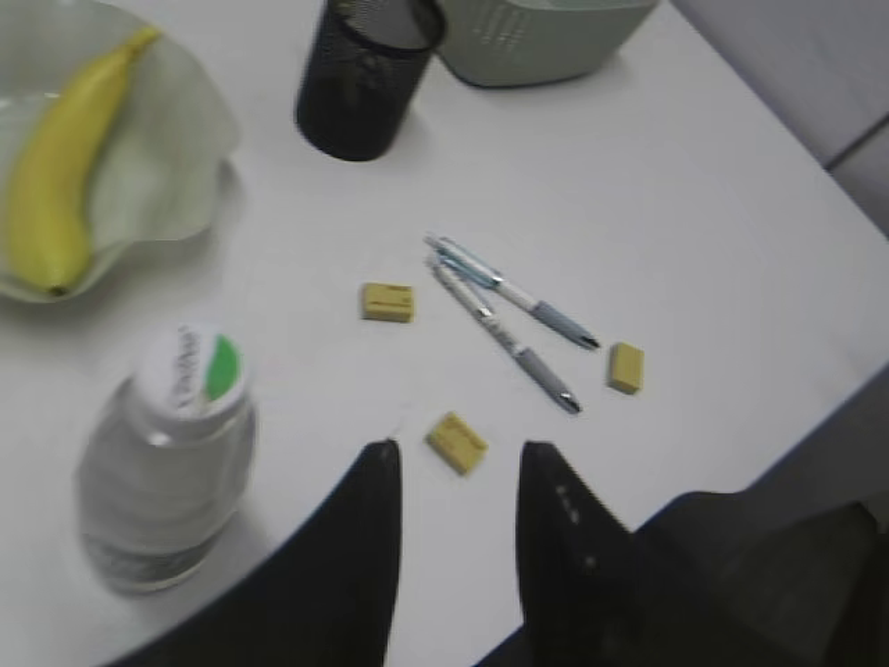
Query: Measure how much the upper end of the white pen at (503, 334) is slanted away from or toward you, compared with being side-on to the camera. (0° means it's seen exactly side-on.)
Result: 8 degrees away
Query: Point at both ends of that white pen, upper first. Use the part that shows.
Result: (430, 258) and (577, 413)
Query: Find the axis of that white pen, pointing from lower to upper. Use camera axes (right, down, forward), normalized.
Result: (-0.66, -0.72, 0.19)
